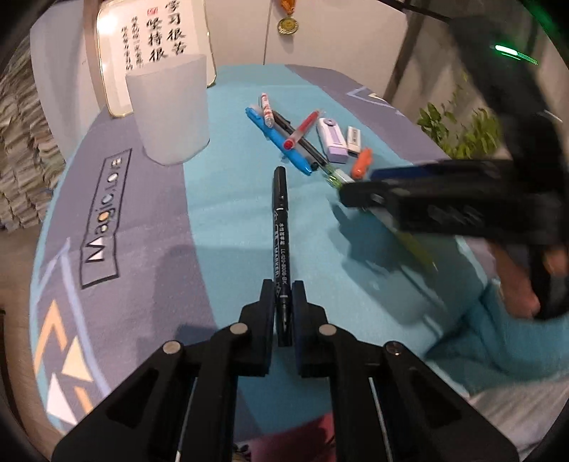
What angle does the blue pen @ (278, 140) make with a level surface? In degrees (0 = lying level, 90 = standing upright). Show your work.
Ends: lower (310, 174); upper (245, 109)
Axis, upper to lower (right, down, forward): (0.51, 0.75, -0.42)
Up: (0.12, -0.55, -0.83)
Result: 0 degrees
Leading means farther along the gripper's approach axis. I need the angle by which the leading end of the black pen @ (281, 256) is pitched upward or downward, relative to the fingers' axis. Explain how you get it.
Ends: upper (279, 166); lower (284, 346)
Axis, lower to upper (right, down, forward): (-0.03, -0.83, 0.56)
Fingers: (-0.01, -0.26, 0.97)
Result: upward by 41 degrees
